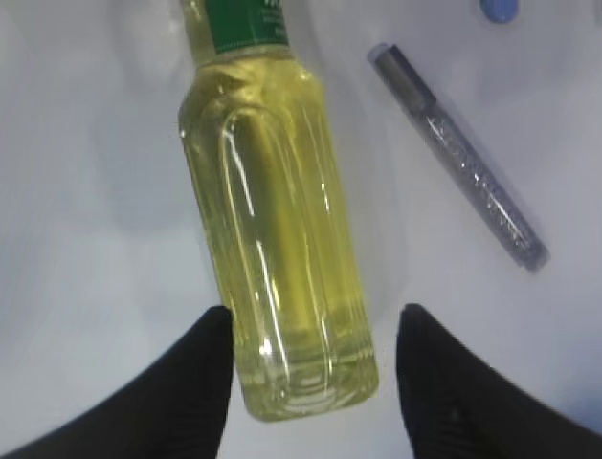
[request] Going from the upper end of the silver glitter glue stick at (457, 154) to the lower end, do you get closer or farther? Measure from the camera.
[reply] farther
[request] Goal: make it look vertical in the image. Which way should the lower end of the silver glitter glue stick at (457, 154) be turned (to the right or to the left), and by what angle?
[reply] turn it left by 36 deg
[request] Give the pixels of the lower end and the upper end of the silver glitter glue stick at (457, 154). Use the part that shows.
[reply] (541, 268) and (378, 45)
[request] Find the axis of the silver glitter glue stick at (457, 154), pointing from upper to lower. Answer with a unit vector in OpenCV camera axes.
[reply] [0.61, 0.78, 0.13]
